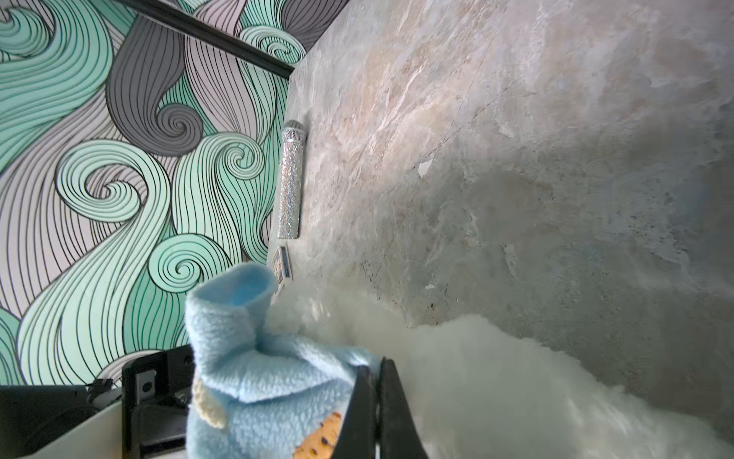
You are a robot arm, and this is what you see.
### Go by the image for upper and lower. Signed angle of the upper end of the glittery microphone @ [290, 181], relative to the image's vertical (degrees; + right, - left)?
2

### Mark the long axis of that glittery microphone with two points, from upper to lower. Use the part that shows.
[292, 120] and [288, 238]

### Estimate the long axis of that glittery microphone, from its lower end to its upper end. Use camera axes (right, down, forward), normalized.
x=0.01, y=-1.00, z=0.05

